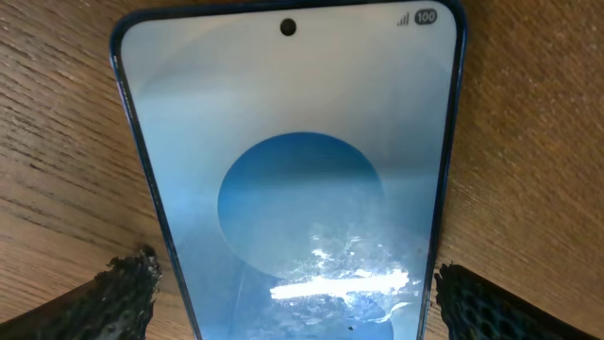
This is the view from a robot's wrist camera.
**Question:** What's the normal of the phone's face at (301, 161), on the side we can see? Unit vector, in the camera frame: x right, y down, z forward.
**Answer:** (0.03, 0.40, -0.92)

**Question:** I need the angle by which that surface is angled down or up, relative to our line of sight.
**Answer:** 22° down

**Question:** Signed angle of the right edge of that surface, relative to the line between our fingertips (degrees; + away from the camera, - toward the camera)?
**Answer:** 2

